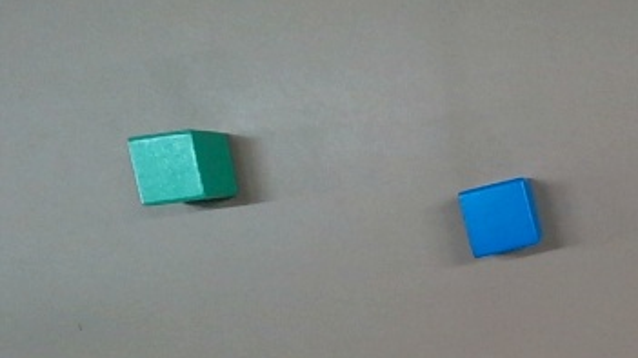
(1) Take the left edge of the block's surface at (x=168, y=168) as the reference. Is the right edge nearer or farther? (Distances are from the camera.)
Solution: nearer
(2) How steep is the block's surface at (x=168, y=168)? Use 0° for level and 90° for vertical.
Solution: 2 deg
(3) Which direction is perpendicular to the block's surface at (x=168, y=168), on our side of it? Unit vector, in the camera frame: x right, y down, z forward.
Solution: x=-0.35, y=0.00, z=-0.94
